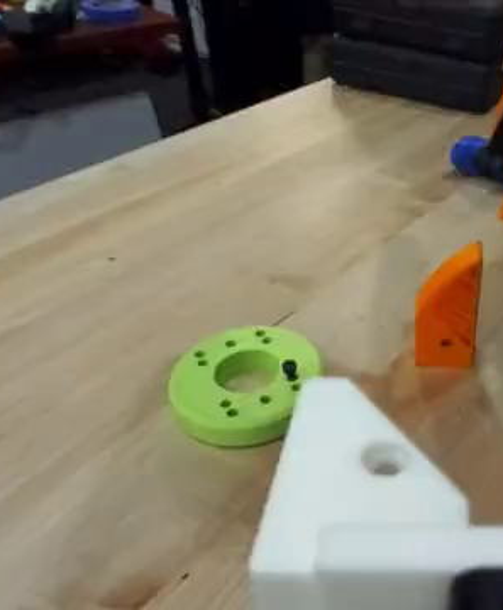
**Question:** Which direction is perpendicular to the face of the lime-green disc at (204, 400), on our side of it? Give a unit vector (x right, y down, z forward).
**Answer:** x=-0.14, y=-0.79, z=-0.60

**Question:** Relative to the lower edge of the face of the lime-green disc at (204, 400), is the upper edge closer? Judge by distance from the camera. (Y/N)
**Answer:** N

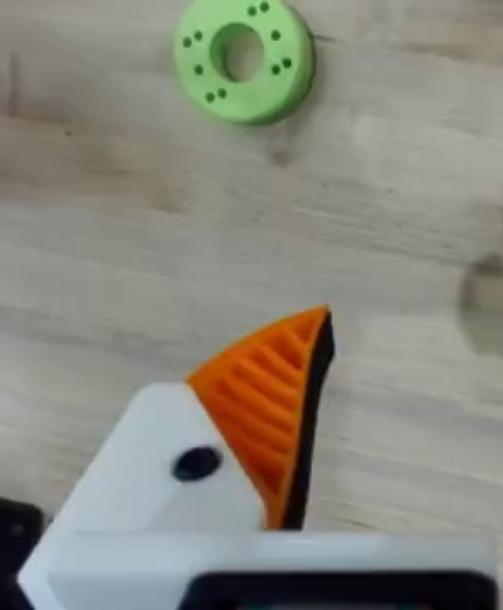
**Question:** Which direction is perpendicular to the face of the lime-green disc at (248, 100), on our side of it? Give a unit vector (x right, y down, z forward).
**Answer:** x=-0.44, y=0.14, z=-0.89

